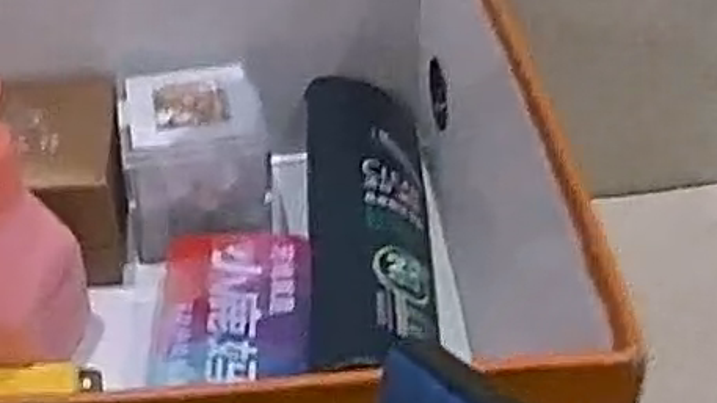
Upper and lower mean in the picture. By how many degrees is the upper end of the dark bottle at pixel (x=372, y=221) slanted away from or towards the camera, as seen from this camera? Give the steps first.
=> Ends: upper (x=361, y=75); lower (x=379, y=367)
Axis, lower to upper (right, down, forward): (-0.04, -0.69, 0.72)
Result: Away by 46°.
